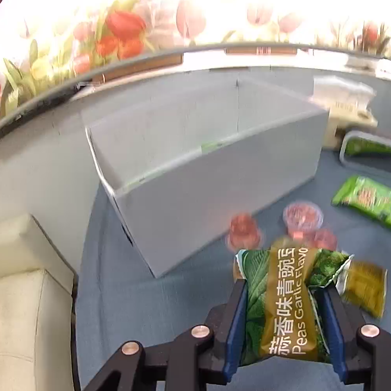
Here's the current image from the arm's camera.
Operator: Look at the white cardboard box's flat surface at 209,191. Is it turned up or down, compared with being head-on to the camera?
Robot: Down.
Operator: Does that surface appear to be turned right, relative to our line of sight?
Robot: Yes.
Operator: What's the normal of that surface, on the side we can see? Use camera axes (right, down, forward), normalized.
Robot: (0.52, 0.49, -0.70)
